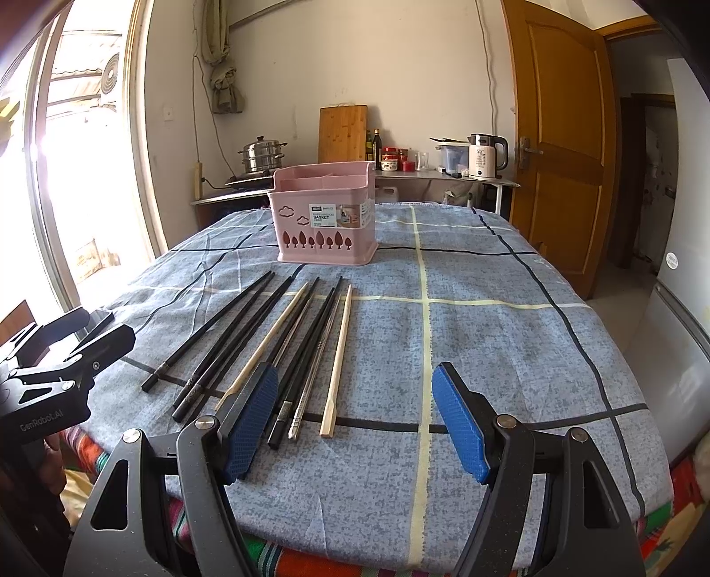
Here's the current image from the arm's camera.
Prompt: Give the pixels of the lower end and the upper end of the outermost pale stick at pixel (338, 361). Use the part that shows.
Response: (325, 437) and (351, 284)

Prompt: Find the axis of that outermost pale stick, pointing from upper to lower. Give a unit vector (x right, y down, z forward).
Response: x=-0.07, y=0.50, z=-0.86

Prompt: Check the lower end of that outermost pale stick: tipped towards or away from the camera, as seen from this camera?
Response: Towards.

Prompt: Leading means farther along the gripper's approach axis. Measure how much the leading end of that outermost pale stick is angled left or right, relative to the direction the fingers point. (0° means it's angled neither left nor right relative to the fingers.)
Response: 5° right.

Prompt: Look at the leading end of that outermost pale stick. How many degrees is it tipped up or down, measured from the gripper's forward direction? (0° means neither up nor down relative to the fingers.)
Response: 17° up.

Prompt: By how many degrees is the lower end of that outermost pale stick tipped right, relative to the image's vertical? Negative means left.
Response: -10

